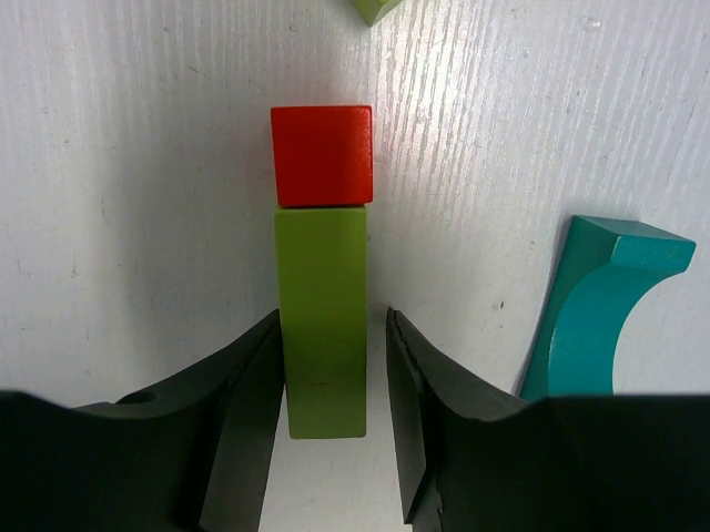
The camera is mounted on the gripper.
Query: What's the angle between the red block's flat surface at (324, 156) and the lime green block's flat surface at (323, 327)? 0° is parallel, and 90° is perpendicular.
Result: 2 degrees
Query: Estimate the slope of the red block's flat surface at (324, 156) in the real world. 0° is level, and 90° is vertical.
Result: 1 degree
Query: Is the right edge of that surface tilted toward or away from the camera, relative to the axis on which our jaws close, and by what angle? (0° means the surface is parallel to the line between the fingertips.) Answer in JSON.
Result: {"direction": "away", "degrees": 2}
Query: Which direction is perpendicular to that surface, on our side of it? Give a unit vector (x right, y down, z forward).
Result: [0.04, 0.31, -0.95]
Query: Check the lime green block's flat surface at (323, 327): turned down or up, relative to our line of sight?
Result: Down
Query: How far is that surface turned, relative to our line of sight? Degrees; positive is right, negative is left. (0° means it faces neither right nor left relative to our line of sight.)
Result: 0
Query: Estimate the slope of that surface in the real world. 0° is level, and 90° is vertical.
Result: 1 degree
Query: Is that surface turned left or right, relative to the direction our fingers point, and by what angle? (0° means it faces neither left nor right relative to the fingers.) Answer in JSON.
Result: {"direction": "right", "degrees": 5}
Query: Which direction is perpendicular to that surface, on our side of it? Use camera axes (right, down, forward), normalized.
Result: [0.07, 0.33, -0.94]
